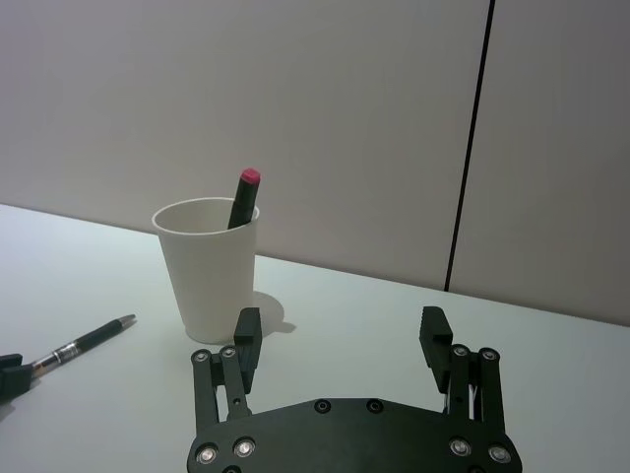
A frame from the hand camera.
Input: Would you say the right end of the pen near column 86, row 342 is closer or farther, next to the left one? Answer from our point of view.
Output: farther
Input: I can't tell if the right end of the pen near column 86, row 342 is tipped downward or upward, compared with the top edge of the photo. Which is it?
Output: upward
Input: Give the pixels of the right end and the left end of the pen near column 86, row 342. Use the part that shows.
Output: column 135, row 316 and column 30, row 372
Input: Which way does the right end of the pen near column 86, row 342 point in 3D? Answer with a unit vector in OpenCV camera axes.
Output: (0.58, -0.34, 0.74)
